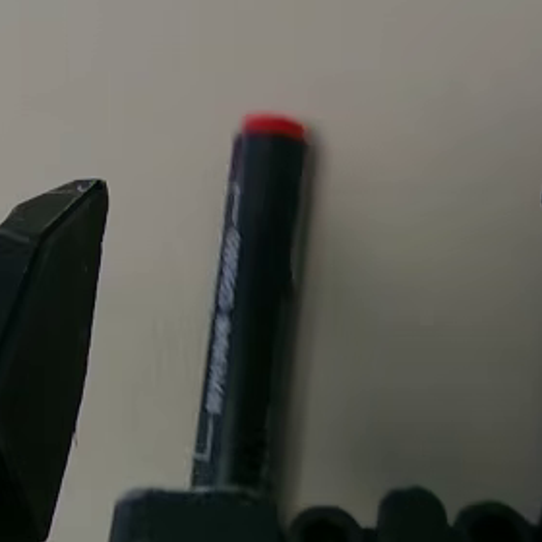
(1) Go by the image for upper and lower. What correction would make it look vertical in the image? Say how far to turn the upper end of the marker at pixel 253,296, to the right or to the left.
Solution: Turn it 6° left
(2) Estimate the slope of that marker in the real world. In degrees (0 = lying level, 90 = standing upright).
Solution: 2°
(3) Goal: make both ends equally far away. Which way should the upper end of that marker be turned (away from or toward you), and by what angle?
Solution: Turn it 12° toward me
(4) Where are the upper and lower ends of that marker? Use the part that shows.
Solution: 271,114 and 234,491
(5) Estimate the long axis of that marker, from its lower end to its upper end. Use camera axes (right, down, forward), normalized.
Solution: [0.09, -0.97, 0.22]
